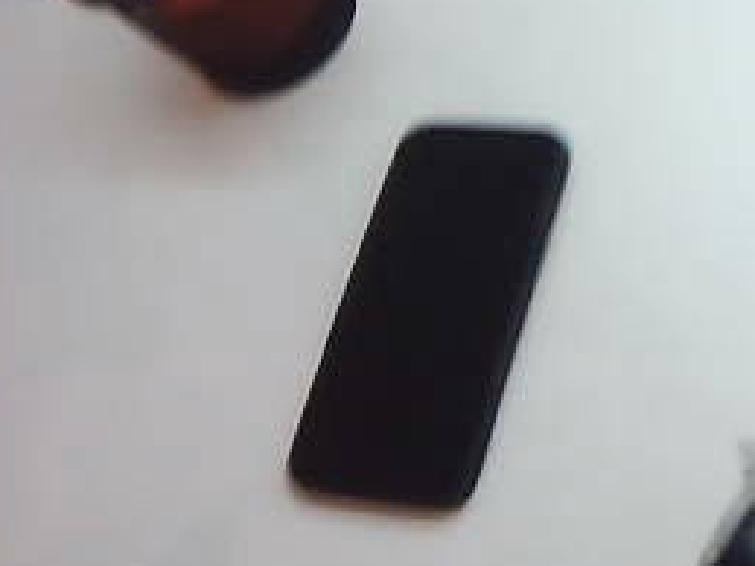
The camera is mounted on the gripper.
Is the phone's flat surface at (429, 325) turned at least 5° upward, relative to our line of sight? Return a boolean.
True
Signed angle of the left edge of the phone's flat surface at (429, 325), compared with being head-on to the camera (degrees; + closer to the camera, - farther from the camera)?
-31
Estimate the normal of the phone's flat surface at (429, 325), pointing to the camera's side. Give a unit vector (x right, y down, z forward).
(-0.51, -0.35, -0.79)
